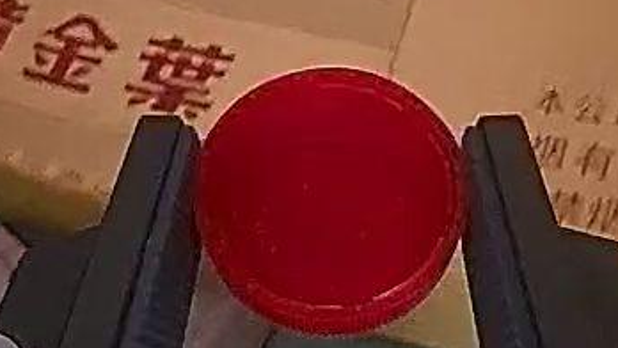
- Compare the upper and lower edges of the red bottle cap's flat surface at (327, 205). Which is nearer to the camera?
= lower
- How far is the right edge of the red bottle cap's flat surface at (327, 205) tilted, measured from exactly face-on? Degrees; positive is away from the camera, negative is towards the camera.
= -5
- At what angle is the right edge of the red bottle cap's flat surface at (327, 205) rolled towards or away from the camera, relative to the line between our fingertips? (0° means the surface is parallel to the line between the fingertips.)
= towards by 5 degrees
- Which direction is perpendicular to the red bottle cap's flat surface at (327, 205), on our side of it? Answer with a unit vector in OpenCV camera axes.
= x=-0.11, y=-0.30, z=-0.95
